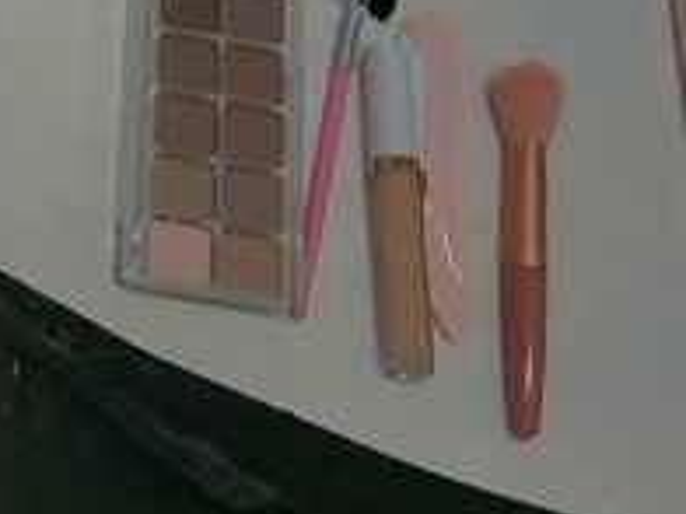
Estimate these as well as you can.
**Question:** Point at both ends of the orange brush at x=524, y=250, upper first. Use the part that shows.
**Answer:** x=527, y=64 and x=521, y=438

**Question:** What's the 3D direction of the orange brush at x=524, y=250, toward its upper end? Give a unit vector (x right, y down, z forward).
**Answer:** (0.07, -0.94, 0.32)

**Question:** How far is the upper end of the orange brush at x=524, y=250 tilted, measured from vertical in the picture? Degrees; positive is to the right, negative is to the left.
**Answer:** 1

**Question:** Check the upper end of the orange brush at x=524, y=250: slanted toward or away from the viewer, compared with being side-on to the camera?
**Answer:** Away from the viewer

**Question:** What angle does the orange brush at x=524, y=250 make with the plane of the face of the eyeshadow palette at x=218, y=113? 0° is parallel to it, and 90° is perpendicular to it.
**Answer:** 0°

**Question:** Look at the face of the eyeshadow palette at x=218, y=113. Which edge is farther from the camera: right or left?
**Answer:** The right edge

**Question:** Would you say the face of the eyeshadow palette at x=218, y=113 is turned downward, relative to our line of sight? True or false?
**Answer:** False

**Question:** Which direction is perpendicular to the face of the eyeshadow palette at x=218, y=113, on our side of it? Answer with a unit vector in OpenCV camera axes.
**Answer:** (0.46, -0.26, -0.85)

